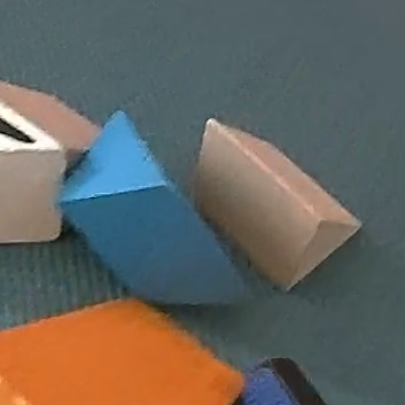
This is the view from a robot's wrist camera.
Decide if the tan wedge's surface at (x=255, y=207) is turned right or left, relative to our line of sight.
Left
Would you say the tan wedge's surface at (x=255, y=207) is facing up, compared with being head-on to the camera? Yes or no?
No
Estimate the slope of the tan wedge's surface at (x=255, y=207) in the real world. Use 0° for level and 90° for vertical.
88 degrees
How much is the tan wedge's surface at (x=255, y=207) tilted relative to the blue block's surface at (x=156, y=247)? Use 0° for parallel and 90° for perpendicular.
32 degrees
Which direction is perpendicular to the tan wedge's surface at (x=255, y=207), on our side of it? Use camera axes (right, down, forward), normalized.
x=-0.64, y=0.51, z=-0.57
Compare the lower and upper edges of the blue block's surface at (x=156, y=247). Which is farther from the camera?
The lower edge
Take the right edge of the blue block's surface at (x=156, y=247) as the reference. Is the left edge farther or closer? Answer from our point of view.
Farther
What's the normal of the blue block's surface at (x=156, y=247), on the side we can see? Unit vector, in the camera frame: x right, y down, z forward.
x=-0.14, y=0.67, z=-0.73
